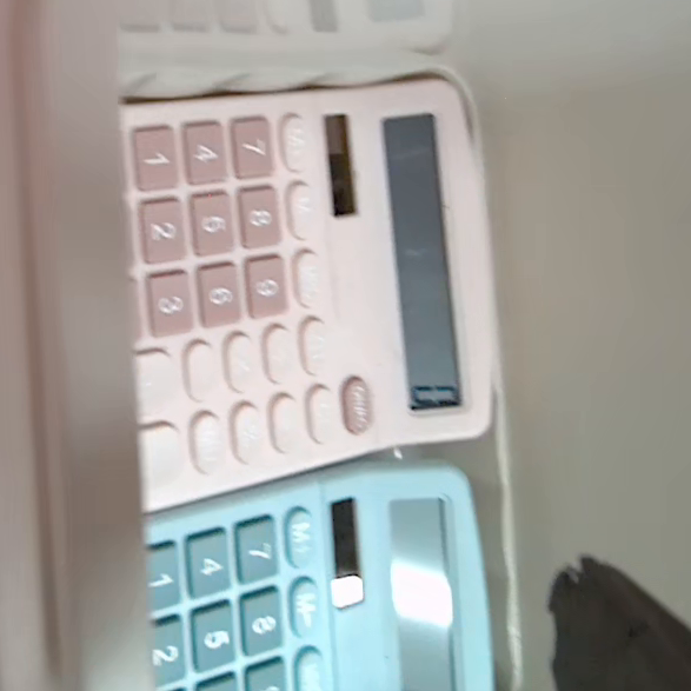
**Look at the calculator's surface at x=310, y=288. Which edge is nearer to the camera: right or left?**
the left edge

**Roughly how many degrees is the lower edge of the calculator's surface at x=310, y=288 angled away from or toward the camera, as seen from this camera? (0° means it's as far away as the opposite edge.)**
away from the camera by 6°

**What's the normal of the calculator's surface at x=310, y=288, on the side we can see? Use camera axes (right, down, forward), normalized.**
x=0.57, y=0.14, z=-0.81

